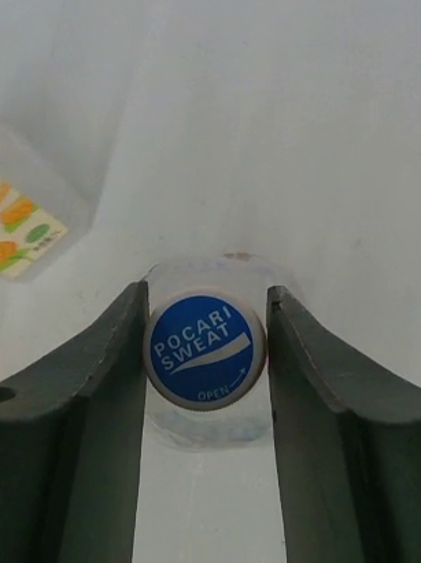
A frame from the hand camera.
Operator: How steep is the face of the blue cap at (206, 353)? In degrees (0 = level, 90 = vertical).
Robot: 7 degrees
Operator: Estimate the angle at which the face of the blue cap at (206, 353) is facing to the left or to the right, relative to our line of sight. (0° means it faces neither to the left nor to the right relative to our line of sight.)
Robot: to the left by 4 degrees
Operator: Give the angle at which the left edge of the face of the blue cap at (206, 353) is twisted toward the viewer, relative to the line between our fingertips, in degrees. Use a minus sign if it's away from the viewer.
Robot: -2
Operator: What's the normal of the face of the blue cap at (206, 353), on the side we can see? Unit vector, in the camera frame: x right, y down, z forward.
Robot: x=-0.06, y=-0.10, z=-0.99
